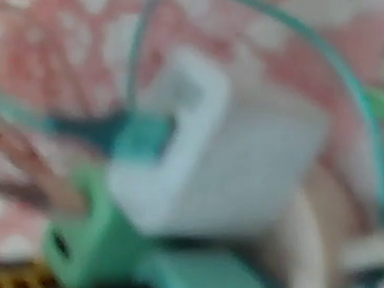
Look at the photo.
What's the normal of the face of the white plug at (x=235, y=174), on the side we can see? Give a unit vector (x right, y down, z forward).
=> [0.46, 0.58, -0.67]
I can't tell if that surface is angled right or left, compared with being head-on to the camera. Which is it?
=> Right
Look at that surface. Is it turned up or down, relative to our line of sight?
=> Down
